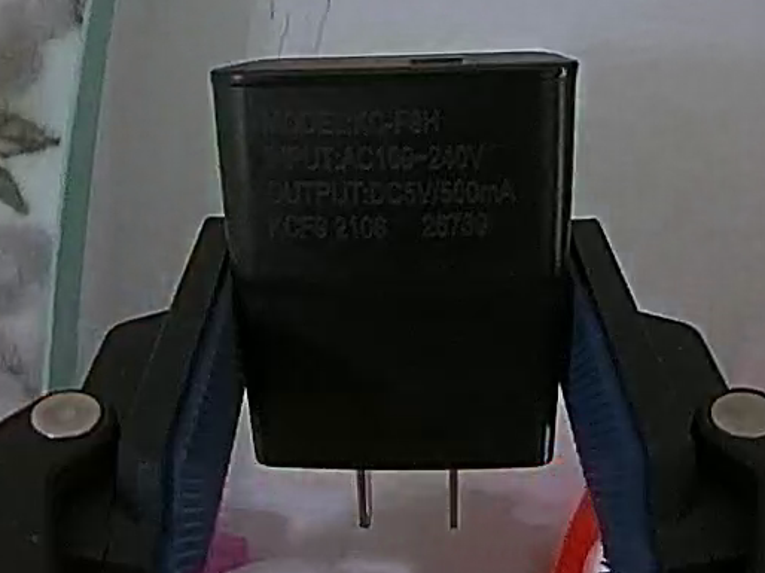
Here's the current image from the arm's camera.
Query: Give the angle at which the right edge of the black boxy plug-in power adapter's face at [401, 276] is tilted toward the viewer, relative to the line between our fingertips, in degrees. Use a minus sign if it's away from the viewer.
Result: 1
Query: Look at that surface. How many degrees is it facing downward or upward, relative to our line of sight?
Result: 20 degrees downward
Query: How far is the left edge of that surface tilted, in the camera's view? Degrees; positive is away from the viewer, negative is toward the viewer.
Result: 0
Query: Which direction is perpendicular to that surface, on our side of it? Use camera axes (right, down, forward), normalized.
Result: (-0.02, 0.35, -0.93)
